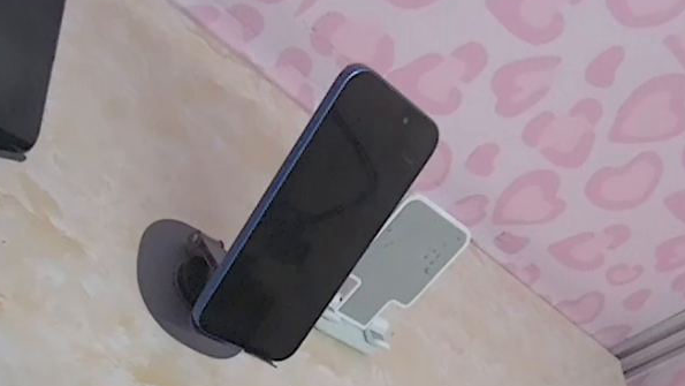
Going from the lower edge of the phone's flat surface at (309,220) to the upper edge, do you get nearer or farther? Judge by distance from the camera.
nearer
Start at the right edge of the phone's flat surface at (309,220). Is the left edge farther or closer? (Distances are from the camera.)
closer
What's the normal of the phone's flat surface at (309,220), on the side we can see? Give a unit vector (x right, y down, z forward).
x=0.47, y=0.43, z=-0.77
